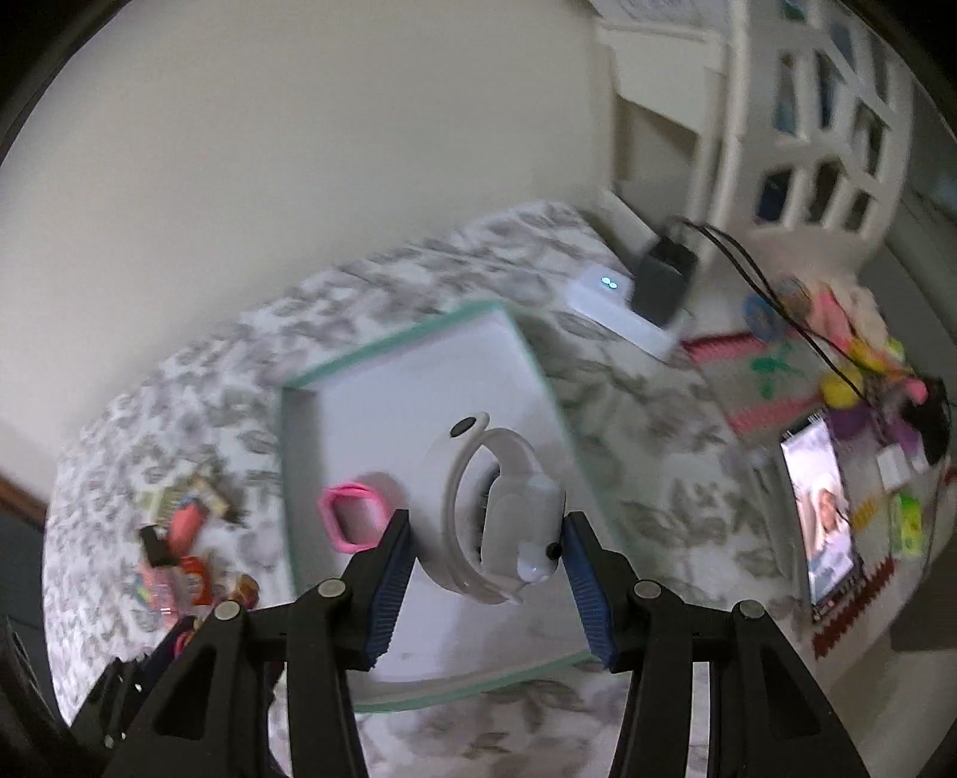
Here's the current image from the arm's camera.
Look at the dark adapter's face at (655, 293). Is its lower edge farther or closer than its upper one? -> Farther.
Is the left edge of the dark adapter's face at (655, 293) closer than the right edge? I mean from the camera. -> No.
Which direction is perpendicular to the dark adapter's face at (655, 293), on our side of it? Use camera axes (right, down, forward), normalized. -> [-0.66, 0.68, -0.31]
